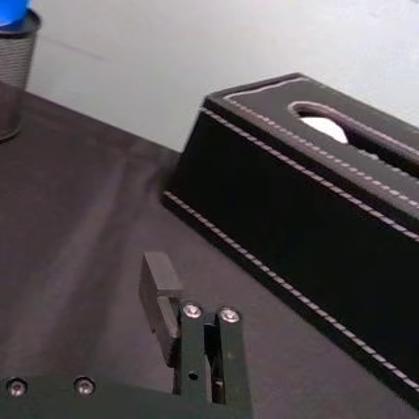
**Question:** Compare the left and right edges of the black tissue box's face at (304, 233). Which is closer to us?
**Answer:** The right edge

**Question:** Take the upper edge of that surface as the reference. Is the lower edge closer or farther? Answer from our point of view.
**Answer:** Farther

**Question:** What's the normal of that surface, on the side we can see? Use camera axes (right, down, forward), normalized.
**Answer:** x=-0.55, y=0.31, z=-0.78

